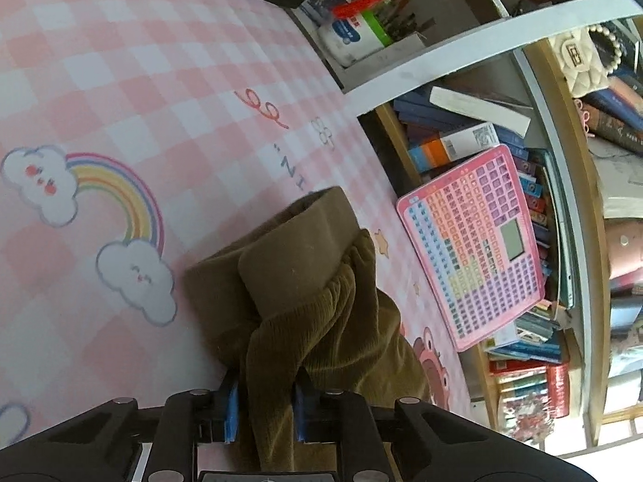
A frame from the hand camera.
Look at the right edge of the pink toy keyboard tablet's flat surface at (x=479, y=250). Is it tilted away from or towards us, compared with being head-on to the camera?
away
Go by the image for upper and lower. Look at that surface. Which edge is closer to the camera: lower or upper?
the upper edge
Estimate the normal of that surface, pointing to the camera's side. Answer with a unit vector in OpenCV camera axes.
(0.11, 0.31, -0.95)
